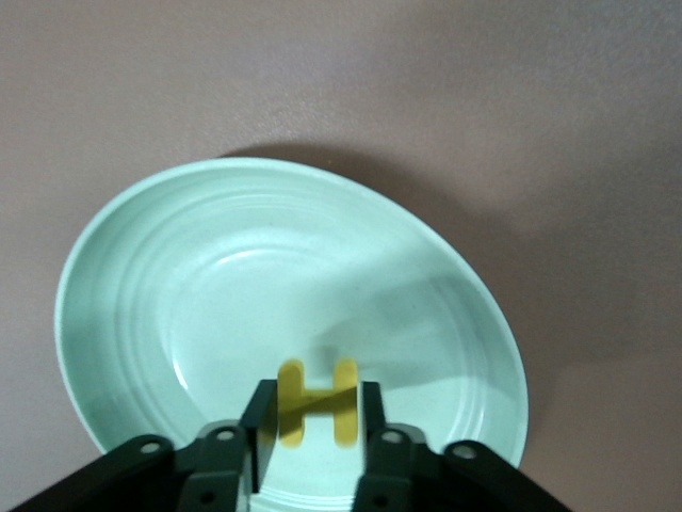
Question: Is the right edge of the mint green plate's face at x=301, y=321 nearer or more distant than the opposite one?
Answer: nearer

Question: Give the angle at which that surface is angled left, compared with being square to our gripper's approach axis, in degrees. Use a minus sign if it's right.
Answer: 12

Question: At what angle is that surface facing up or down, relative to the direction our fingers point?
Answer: down by 17 degrees

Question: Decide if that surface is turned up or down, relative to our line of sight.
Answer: down

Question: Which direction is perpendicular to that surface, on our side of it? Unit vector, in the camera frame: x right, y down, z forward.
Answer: [-0.21, 0.35, -0.91]

